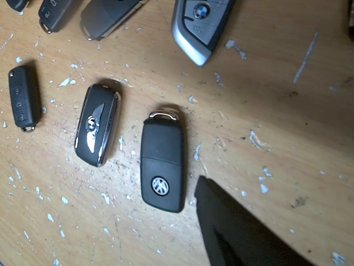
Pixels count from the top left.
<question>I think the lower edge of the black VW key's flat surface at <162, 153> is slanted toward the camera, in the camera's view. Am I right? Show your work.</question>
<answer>Normal (right, down, forward): x=-0.16, y=0.21, z=-0.96
Result: nope</answer>
